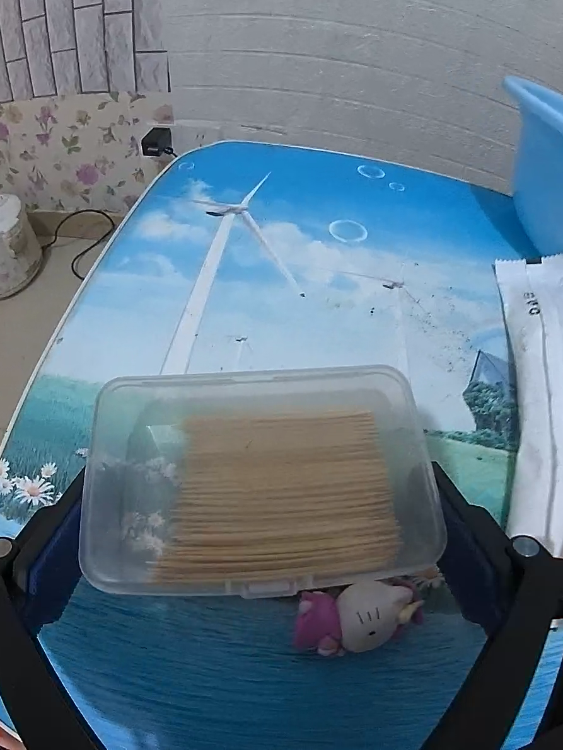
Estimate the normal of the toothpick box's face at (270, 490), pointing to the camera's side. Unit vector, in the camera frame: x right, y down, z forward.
[0.00, -0.58, -0.81]
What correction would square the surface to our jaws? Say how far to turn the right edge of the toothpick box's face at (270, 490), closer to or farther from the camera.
Turn it farther from the camera by 3°.
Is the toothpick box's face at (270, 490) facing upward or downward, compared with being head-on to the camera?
Up.
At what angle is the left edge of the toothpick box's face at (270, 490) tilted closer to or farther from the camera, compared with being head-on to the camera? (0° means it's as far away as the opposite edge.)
Farther by 1°.
